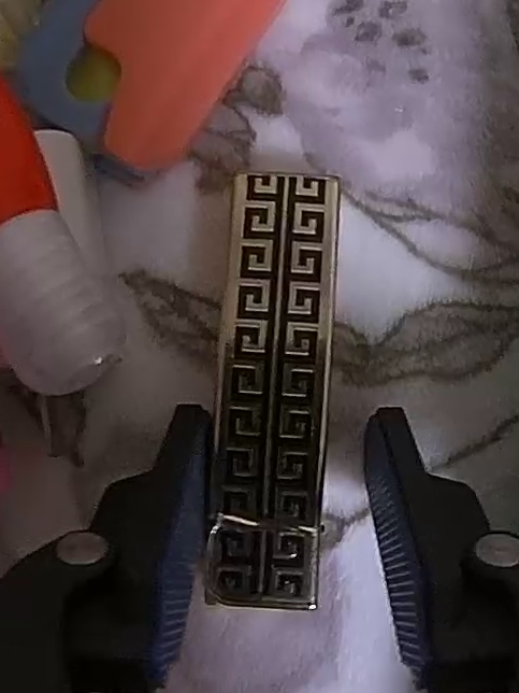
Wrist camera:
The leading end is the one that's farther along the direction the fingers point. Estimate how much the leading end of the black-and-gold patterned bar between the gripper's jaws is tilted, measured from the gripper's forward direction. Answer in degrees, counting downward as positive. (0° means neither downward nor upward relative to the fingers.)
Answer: -61
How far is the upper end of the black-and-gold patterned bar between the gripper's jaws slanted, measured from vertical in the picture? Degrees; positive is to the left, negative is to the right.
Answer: -3
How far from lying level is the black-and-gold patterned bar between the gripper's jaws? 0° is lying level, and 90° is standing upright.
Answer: 0°
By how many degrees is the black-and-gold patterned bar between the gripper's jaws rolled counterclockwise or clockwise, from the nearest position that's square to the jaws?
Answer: CW by 3°
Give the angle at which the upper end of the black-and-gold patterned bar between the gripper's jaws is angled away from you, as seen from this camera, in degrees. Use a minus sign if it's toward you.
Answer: 2
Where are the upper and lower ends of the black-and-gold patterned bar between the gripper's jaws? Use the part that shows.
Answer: <284, 171> and <260, 609>
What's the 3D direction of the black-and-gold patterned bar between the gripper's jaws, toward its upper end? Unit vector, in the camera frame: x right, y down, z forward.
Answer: [0.06, -0.99, 0.09]
